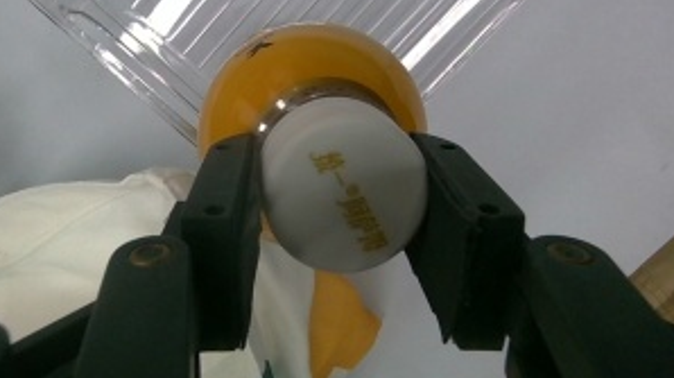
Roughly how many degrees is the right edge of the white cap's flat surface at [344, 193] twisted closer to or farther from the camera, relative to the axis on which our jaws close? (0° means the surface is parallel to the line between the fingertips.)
0 deg

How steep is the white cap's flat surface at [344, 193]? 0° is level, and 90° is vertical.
4 deg

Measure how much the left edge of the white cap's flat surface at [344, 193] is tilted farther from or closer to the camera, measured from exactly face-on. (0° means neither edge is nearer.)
7 deg closer

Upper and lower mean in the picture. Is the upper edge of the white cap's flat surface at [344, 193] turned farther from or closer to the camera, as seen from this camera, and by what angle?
14 deg closer

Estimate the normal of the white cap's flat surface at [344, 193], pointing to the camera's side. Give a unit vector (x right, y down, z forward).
[0.11, 0.23, -0.97]

